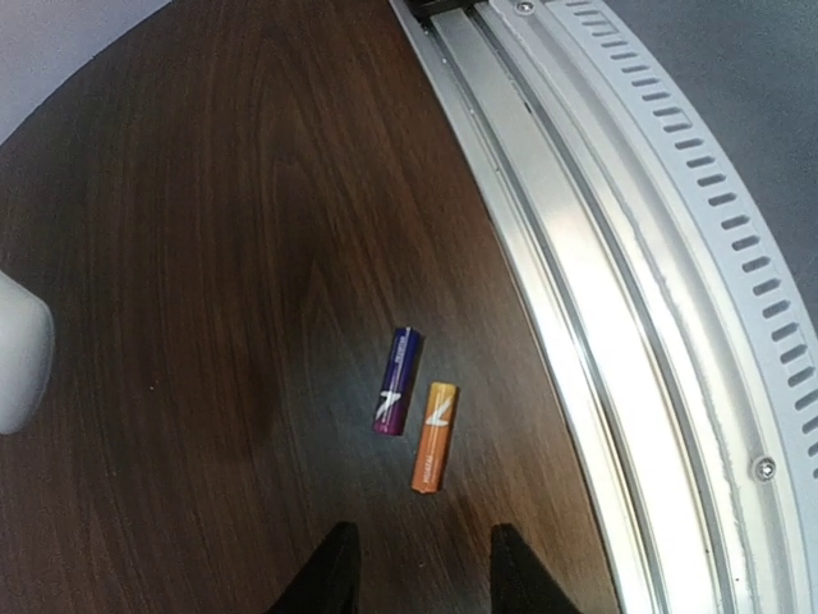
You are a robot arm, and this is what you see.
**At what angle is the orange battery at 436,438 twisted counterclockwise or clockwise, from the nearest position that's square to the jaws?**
Clockwise by 12 degrees.

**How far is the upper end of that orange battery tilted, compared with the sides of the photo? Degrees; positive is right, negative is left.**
10

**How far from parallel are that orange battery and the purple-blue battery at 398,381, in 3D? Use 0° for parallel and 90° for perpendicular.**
3 degrees.

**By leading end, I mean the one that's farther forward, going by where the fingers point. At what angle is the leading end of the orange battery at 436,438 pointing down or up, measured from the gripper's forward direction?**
Up by 55 degrees.

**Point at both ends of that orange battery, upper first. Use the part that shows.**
445,383 and 425,493

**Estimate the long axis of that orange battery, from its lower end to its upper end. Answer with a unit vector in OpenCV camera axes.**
[0.18, -0.96, 0.21]

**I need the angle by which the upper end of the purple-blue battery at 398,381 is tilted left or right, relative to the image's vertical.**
Right by 13 degrees.

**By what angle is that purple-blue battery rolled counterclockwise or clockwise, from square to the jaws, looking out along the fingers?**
Clockwise by 15 degrees.

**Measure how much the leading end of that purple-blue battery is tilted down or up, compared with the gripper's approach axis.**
Up by 54 degrees.

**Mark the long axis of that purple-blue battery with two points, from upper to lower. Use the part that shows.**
411,328 and 386,434

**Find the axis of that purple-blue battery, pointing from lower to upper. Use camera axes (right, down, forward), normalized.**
[0.22, -0.95, 0.22]

